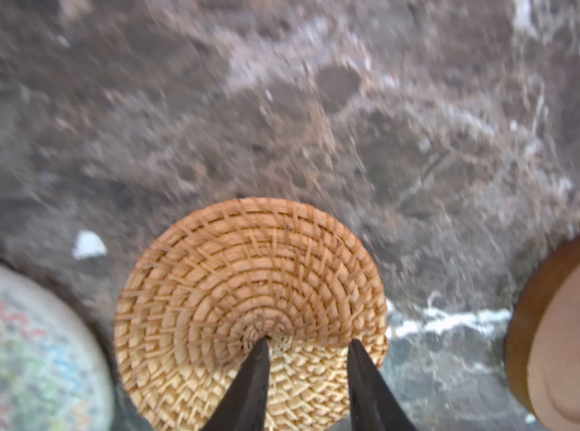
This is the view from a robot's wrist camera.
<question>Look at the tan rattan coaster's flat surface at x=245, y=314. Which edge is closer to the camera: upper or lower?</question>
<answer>Upper.</answer>
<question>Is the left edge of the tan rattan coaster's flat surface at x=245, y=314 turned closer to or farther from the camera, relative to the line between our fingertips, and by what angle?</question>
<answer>9 degrees closer.</answer>
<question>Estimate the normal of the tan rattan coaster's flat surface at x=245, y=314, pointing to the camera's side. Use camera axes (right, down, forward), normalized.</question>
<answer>(0.08, 0.19, -0.98)</answer>
